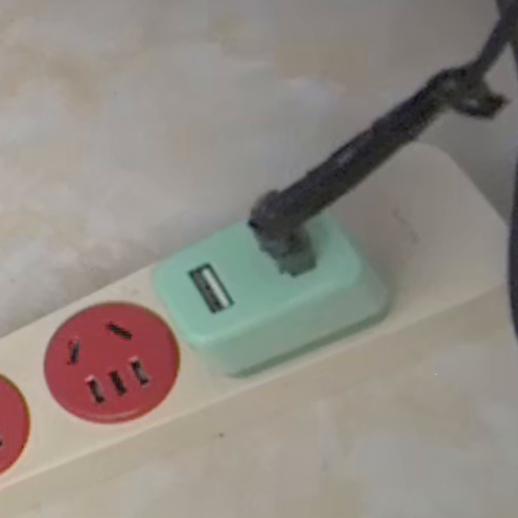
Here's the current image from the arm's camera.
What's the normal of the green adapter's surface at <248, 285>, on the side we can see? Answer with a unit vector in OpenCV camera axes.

(-0.28, -0.38, -0.88)

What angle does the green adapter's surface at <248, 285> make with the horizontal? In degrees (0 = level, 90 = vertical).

7 deg.

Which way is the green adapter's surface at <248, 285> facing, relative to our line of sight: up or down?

Up.

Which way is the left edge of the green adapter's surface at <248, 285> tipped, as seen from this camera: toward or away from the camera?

Away.

